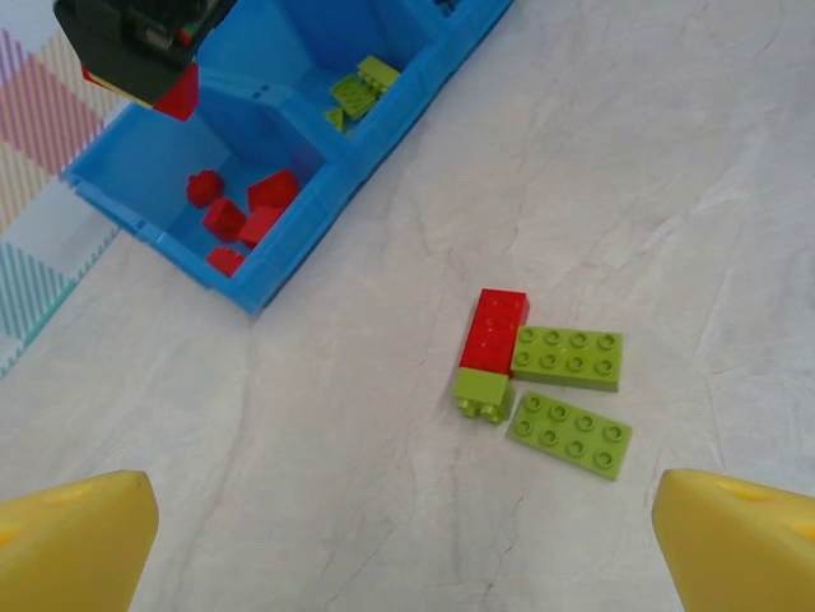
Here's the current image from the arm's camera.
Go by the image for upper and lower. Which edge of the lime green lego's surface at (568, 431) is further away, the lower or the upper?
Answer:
Upper
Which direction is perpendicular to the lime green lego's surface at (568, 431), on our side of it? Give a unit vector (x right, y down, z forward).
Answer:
(-0.34, -0.47, -0.81)
